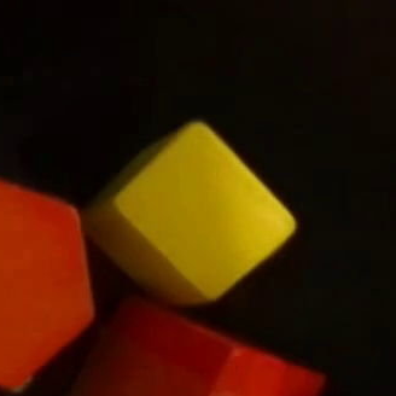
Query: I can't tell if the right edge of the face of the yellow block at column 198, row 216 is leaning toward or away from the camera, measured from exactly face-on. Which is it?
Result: away
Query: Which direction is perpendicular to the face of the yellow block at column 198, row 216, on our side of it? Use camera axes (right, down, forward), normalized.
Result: [0.27, 0.07, -0.96]
